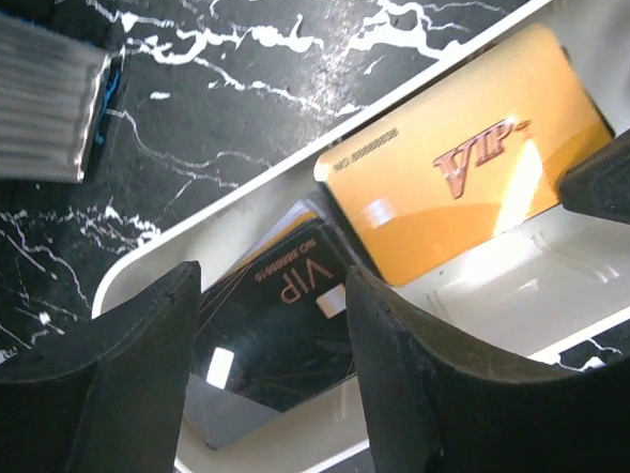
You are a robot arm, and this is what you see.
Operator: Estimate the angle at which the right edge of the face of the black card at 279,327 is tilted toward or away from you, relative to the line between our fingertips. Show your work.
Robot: Normal (right, down, forward): [-0.06, 0.19, -0.98]
Line between the fingertips: [1.00, 0.00, 0.08]
Result: toward by 8 degrees
